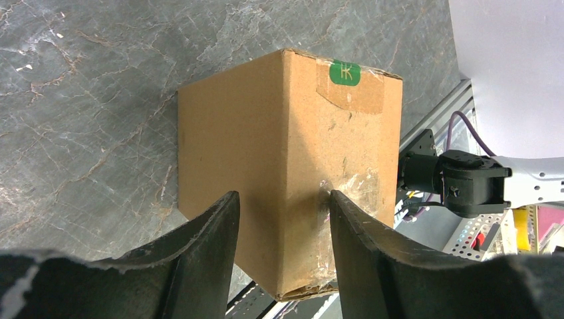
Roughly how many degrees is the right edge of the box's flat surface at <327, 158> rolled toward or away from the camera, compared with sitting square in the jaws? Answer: Away by 35°.
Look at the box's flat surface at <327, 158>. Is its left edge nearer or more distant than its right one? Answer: Nearer.
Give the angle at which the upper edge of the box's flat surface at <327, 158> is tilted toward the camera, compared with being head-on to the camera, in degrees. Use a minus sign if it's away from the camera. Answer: 7
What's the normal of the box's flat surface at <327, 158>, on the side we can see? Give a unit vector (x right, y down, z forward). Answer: x=0.57, y=0.10, z=-0.82
